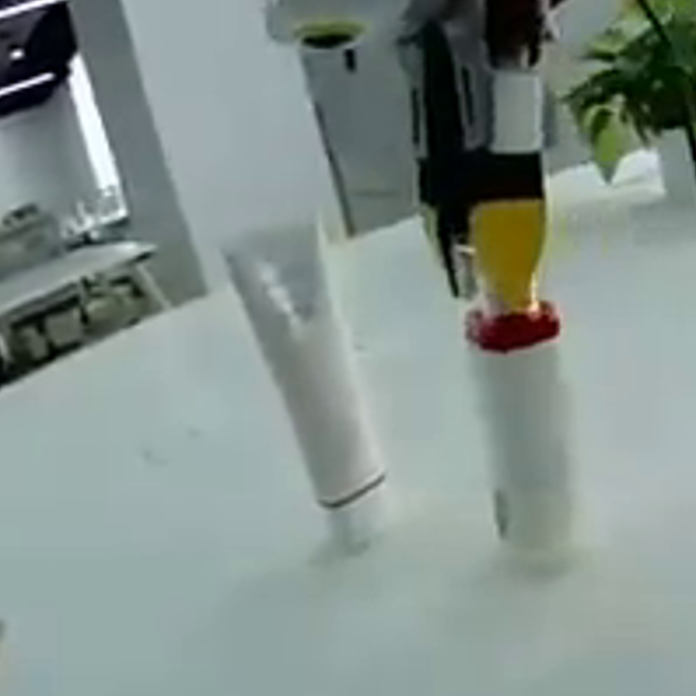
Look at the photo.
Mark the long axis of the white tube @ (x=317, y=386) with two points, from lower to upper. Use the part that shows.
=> (x=368, y=543) and (x=267, y=228)
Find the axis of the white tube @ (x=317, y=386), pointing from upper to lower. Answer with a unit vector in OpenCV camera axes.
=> x=0.28, y=0.92, z=0.28
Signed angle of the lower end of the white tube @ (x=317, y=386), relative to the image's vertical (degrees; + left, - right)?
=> -18
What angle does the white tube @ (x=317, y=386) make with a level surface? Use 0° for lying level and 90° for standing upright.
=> 88 degrees
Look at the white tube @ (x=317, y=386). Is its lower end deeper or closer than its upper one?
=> deeper
